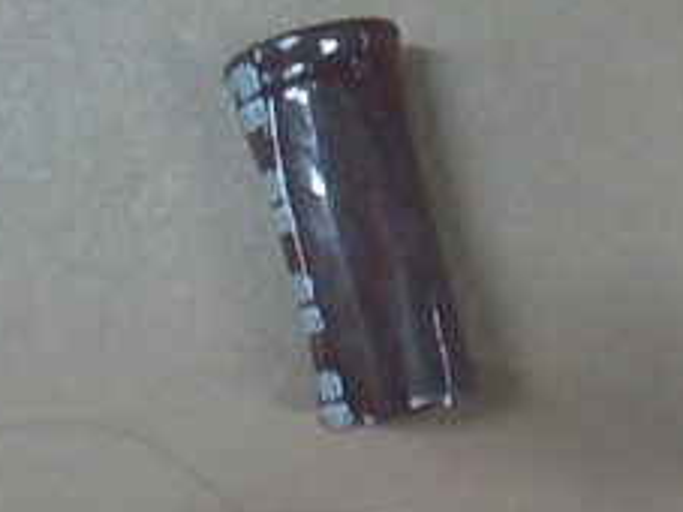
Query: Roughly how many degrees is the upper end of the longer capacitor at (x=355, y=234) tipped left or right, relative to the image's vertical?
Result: left by 17°
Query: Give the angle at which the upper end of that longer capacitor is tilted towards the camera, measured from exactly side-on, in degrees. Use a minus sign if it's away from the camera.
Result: -5
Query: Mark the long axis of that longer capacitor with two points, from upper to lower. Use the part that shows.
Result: (x=295, y=31) and (x=410, y=418)
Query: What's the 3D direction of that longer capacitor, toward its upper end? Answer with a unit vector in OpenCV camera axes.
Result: [-0.29, -0.95, 0.07]
